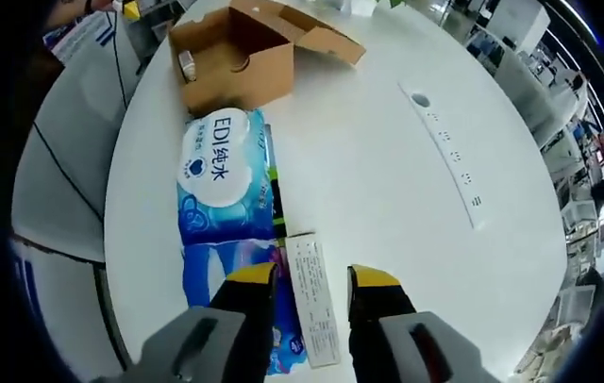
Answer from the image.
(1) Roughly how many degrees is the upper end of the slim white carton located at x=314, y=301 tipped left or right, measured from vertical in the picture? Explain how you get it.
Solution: Ends: upper x=300, y=235; lower x=331, y=365
Result: 13 degrees left
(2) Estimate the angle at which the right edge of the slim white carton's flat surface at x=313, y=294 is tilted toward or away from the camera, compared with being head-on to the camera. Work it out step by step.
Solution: Normal (right, down, forward): x=0.14, y=-0.34, z=-0.93
Result: 11 degrees away
